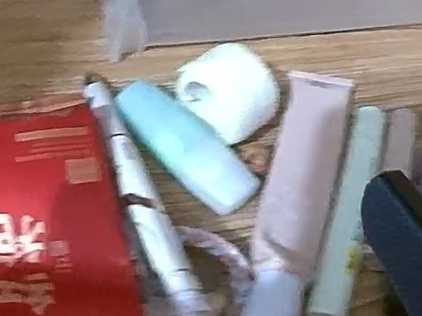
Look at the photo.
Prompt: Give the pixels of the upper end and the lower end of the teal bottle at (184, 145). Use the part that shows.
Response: (125, 83) and (244, 206)

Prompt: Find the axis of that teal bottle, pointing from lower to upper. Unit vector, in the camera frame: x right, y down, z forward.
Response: (-0.67, -0.69, 0.28)

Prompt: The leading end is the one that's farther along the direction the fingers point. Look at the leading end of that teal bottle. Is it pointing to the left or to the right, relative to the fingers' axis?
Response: to the left

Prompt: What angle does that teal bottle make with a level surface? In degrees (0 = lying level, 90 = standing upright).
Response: 2 deg

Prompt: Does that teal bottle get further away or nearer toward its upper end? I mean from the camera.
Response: further away

